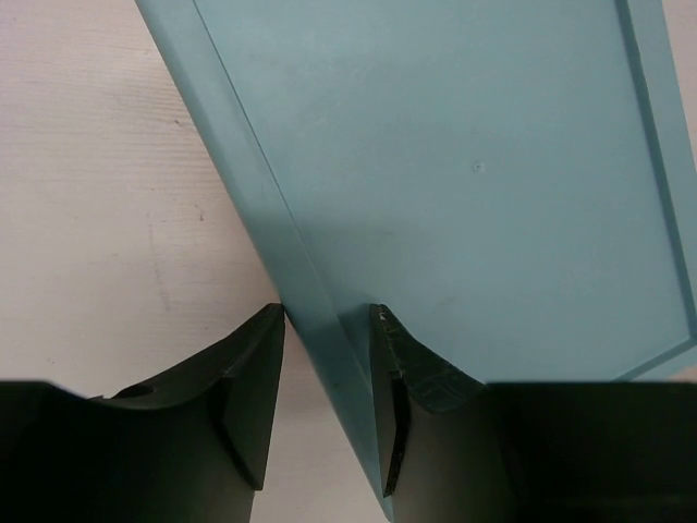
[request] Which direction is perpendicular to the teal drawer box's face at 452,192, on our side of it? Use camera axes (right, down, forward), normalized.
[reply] x=0.21, y=0.17, z=-0.96
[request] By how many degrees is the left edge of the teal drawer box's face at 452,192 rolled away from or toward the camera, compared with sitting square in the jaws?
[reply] Toward the camera by 12 degrees
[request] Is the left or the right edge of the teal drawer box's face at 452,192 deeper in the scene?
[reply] The right edge
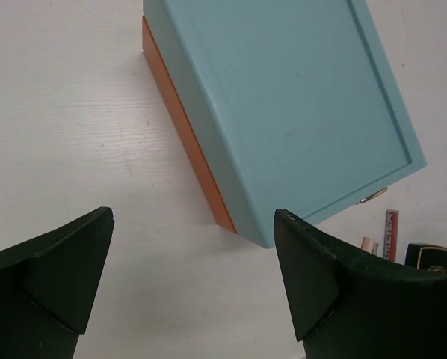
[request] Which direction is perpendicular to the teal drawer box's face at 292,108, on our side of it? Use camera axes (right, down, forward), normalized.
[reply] x=0.28, y=-0.04, z=-0.96
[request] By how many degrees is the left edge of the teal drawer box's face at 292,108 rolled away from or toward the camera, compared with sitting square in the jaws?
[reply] Toward the camera by 13 degrees
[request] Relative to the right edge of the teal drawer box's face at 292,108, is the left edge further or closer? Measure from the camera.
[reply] Closer
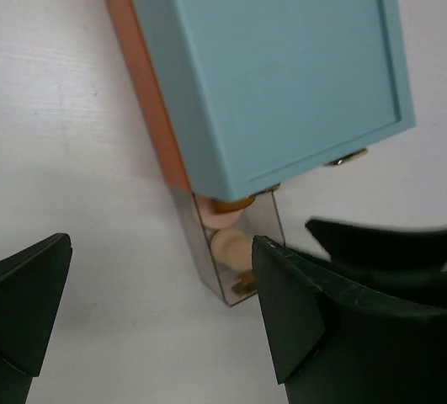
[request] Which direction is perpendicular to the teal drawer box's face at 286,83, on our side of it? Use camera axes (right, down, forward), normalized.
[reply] x=0.45, y=0.11, z=-0.89
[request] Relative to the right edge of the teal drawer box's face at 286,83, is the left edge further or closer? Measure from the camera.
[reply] Closer
